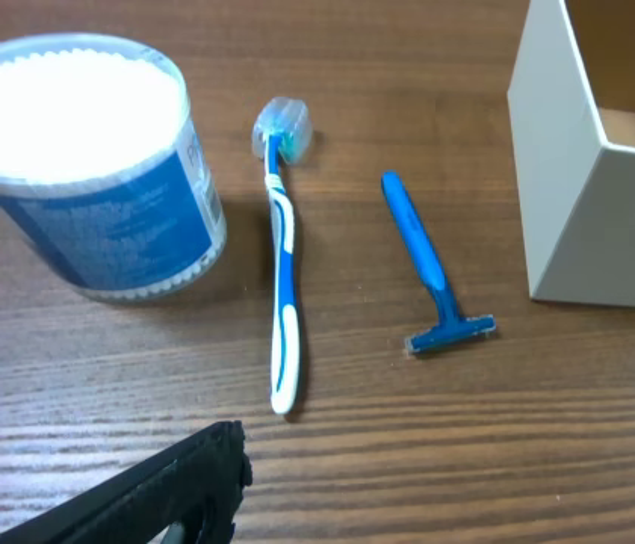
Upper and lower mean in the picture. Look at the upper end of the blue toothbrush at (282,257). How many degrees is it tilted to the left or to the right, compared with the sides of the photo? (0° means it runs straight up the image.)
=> To the left by 2 deg.
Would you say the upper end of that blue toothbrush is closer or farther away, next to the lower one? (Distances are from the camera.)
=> Farther away.
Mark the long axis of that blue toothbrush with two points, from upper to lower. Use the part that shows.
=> (276,97) and (289,412)
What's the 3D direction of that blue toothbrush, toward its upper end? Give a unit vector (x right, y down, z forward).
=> (-0.07, -0.82, 0.57)
